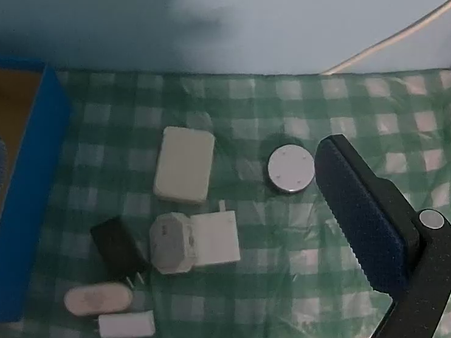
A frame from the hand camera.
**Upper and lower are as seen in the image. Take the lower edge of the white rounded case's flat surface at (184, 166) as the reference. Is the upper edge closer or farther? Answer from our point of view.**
Farther.

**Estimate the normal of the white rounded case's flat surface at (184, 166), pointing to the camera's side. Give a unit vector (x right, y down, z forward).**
x=0.11, y=-0.29, z=-0.95

